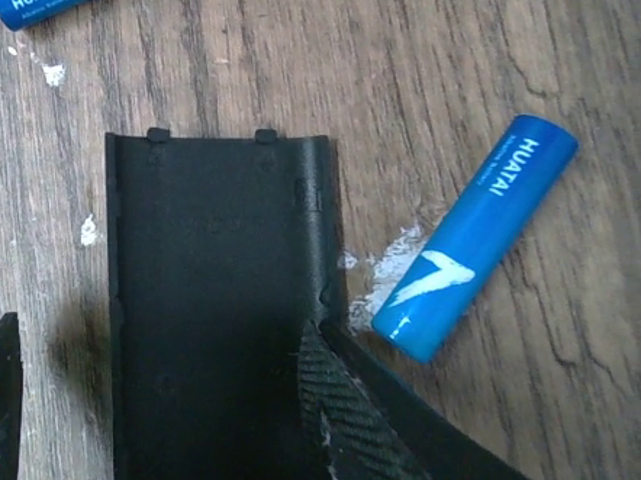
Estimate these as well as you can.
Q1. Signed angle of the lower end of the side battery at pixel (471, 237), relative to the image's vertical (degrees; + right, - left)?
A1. -34

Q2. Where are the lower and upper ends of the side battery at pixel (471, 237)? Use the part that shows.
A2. (397, 348) and (549, 120)

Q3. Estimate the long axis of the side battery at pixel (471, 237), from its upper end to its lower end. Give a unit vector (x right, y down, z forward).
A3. (-0.55, 0.83, 0.02)

